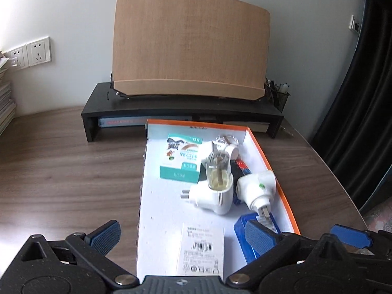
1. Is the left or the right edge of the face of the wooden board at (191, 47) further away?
the right edge
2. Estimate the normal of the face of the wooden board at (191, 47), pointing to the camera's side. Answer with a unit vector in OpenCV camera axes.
(0.25, 0.39, -0.89)
